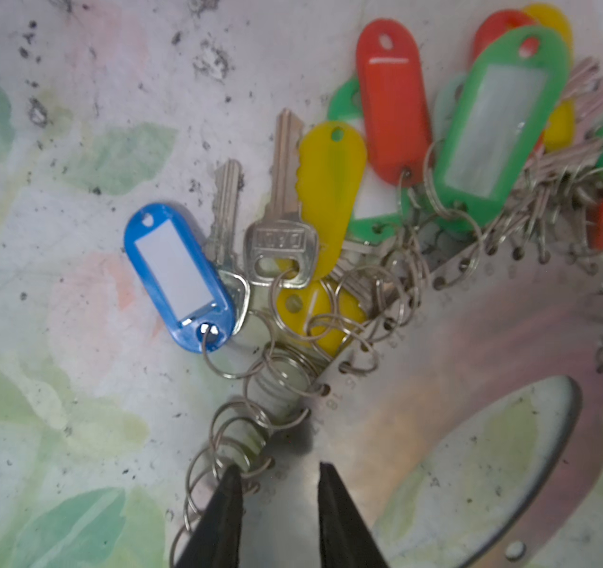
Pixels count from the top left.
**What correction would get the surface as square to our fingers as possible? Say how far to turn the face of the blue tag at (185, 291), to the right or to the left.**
turn it 4 deg left

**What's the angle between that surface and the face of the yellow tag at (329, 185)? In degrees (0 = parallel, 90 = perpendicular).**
10 deg

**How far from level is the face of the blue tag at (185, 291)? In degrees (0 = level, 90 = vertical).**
3 deg

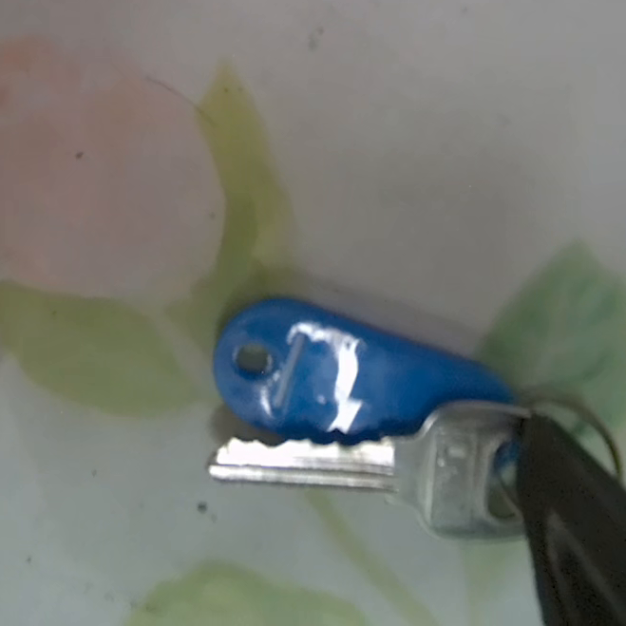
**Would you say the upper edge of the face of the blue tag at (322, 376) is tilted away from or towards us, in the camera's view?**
towards

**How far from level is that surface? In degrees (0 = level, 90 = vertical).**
1 deg

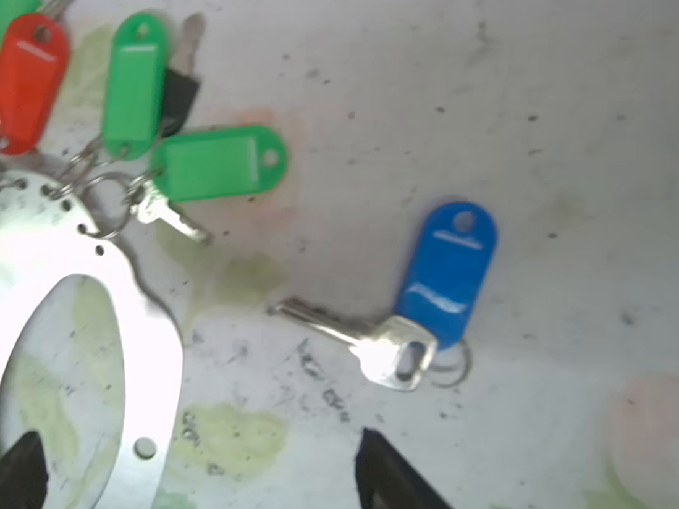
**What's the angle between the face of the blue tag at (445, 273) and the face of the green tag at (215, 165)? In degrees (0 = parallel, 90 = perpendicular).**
9 deg

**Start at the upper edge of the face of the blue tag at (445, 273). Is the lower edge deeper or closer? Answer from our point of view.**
deeper

